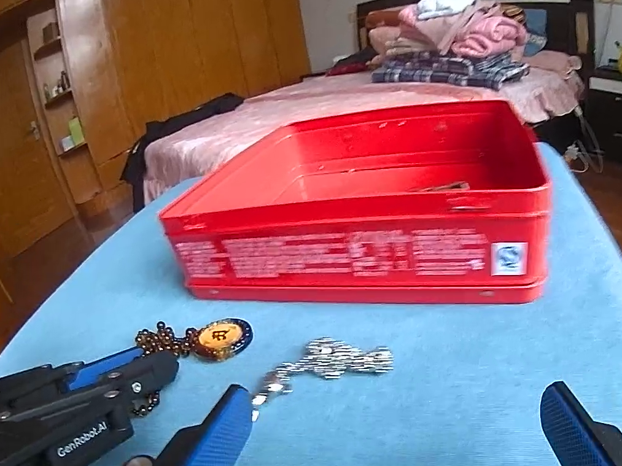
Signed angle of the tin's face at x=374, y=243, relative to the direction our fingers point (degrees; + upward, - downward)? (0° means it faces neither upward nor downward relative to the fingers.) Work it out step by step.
Normal (right, down, forward): x=-0.35, y=0.50, z=-0.79
Fingers: x=0.22, y=-0.13, z=0.97
Result: -23

